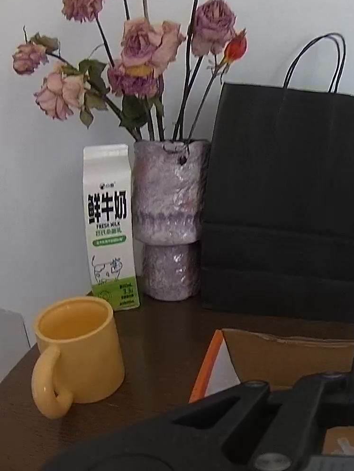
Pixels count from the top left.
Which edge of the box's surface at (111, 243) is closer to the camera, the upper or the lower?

Upper

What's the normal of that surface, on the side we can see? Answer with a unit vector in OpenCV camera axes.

[0.29, 0.23, -0.93]

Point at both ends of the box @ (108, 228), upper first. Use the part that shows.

(106, 145) and (119, 310)

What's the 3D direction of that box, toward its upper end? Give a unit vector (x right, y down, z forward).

[-0.07, -0.97, -0.24]

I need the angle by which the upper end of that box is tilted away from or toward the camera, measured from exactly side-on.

Toward by 12°

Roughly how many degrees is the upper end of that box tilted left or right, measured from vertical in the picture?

Left by 5°

